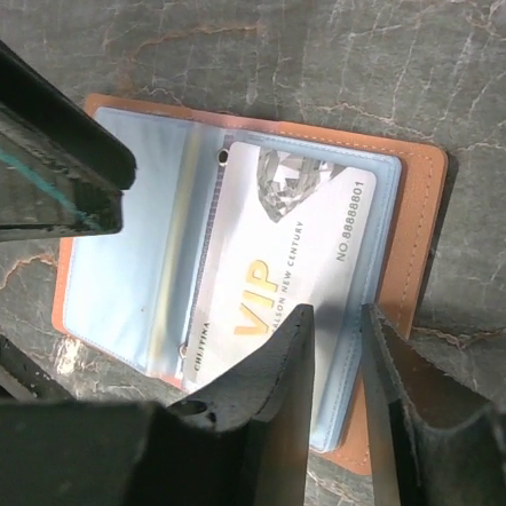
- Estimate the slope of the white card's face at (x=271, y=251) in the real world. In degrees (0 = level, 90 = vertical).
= 1 degree
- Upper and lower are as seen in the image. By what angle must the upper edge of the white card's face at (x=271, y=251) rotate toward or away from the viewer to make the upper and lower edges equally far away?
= turn it toward the viewer by 1 degree
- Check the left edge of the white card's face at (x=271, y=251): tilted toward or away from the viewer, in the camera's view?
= away from the viewer
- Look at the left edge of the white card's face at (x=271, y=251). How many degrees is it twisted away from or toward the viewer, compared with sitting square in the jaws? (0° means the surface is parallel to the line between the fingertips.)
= away from the viewer by 24 degrees
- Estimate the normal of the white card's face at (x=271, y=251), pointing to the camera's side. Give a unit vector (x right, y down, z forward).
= x=-0.56, y=-0.01, z=-0.83
